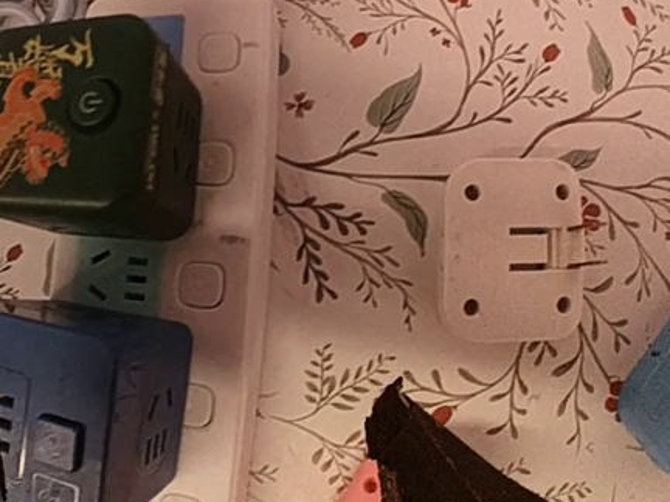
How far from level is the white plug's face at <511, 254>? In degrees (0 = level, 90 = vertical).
0°
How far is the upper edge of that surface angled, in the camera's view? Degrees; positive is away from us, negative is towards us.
4
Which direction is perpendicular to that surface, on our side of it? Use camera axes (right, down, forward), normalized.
[-0.01, -0.07, -1.00]
